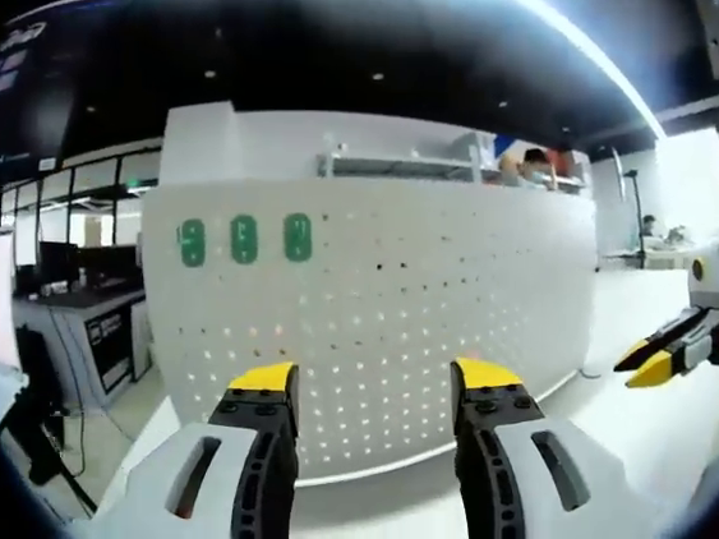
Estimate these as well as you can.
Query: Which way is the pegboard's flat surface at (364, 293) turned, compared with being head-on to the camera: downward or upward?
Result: Downward.
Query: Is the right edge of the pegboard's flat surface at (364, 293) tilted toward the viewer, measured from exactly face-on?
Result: No.
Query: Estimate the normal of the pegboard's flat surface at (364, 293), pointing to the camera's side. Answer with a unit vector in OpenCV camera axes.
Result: [0.27, 0.08, -0.96]
